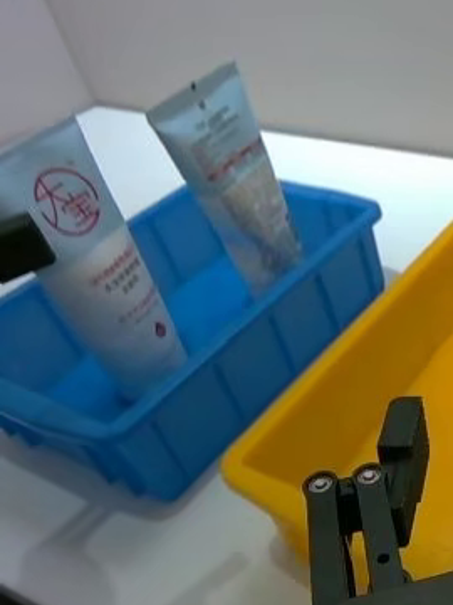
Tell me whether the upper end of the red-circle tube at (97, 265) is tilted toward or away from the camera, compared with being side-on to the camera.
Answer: toward
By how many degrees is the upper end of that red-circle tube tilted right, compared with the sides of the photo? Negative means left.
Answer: -27
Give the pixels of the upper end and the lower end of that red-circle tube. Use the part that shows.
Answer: (27, 127) and (158, 389)
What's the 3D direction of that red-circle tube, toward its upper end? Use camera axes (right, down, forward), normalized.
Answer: (-0.26, -0.78, -0.56)
